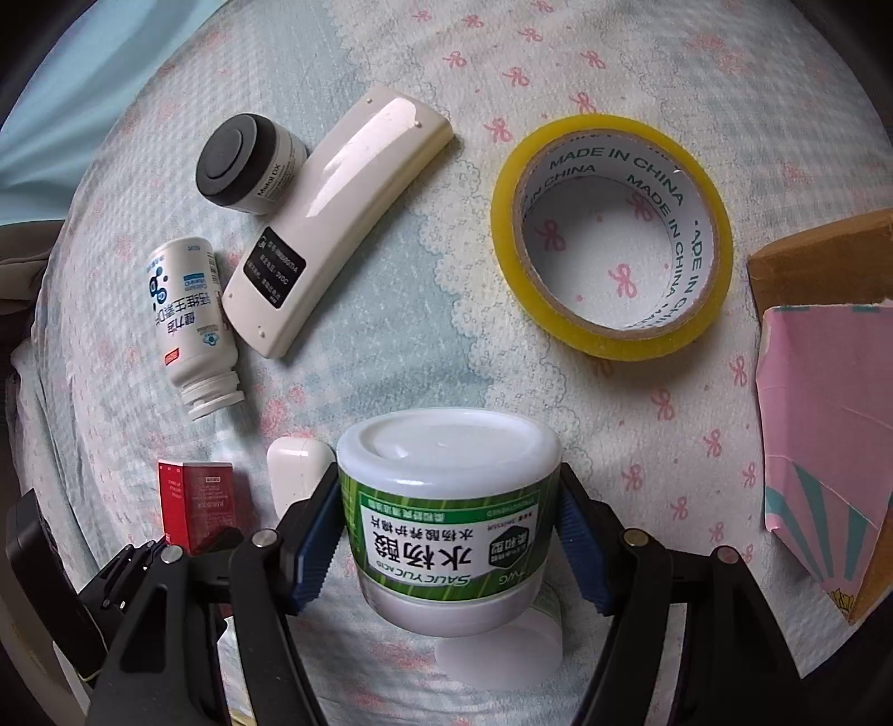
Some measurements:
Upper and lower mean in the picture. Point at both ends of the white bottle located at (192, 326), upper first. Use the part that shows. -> (180, 238) and (214, 412)
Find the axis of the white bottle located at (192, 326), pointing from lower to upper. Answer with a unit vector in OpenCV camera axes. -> [-0.25, -0.96, -0.12]
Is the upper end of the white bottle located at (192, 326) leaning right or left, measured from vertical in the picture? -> left
